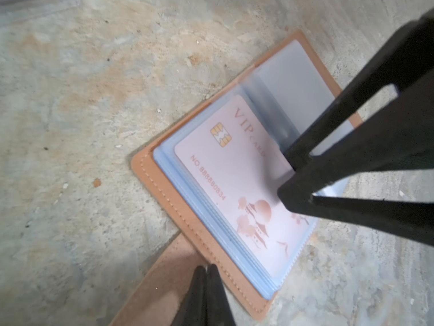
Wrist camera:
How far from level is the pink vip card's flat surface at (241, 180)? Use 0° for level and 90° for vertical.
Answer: 0 degrees.
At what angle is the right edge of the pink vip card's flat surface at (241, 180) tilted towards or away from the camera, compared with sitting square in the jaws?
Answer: Away by 21 degrees.
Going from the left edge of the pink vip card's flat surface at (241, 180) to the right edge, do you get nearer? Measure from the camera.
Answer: No.
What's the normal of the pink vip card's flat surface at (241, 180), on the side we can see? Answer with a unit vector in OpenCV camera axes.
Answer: [0.41, -0.18, -0.90]
